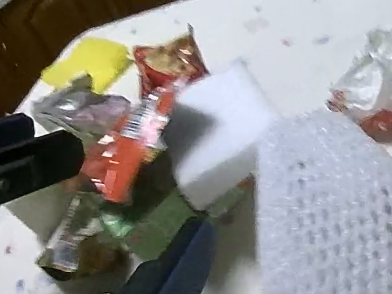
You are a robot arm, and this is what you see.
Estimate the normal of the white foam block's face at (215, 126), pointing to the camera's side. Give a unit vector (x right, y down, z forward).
x=-0.36, y=-0.57, z=-0.74
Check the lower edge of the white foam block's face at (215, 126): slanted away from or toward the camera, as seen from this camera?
toward
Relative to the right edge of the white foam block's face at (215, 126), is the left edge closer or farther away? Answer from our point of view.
farther away
